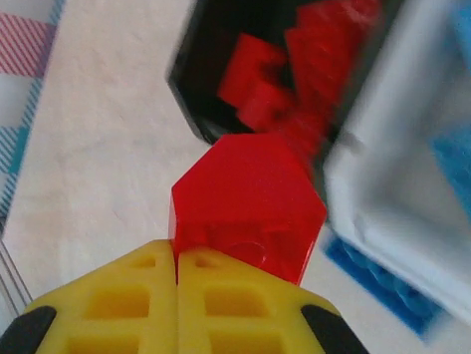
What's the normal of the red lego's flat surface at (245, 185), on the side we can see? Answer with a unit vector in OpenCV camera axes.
x=0.15, y=-0.78, z=-0.61
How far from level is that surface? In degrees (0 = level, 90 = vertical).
69 degrees
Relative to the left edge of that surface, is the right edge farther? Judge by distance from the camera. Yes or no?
yes
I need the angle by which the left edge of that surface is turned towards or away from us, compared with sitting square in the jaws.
4 degrees towards
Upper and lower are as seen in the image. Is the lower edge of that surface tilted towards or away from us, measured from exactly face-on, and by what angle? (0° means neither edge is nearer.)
51 degrees towards
